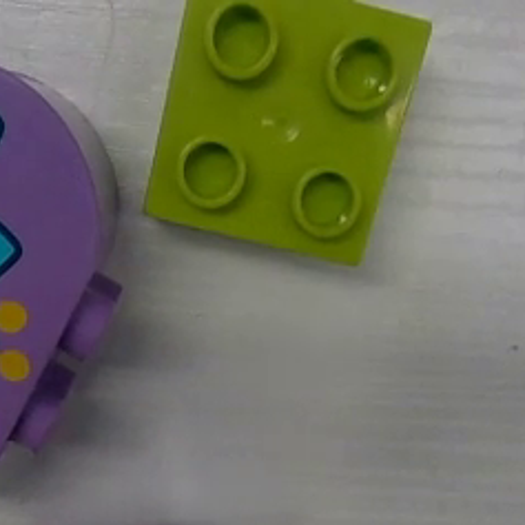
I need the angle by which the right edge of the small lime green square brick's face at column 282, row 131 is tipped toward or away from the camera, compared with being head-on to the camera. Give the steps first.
Normal (right, down, forward): [0.07, 0.14, -0.99]
Result: 5 degrees away from the camera
